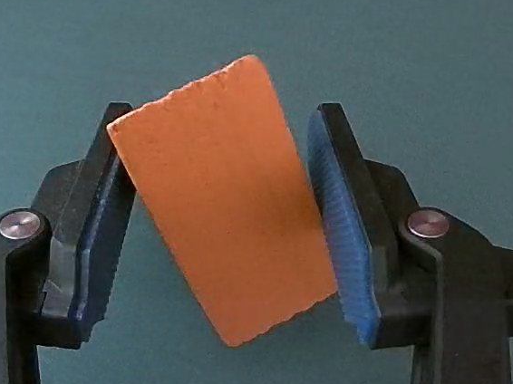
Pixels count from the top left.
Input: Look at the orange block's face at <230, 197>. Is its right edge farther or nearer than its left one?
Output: Farther.
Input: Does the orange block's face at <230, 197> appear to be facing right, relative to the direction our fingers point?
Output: Yes.
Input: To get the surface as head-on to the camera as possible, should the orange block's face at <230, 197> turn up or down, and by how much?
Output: Turn it up by 20°.
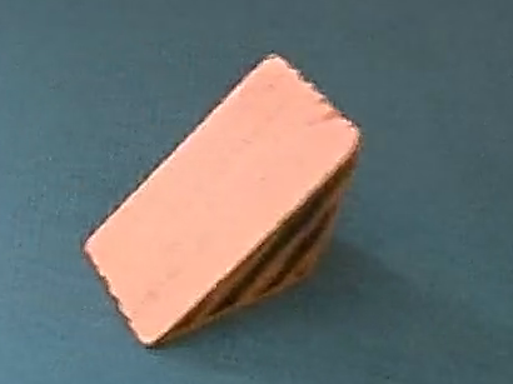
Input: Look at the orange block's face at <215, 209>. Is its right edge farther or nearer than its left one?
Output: Nearer.
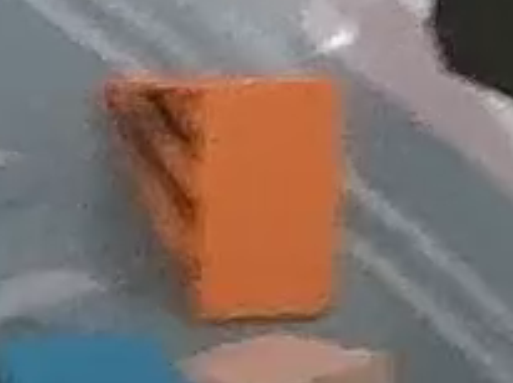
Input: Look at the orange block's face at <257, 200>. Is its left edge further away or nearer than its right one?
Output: Nearer.
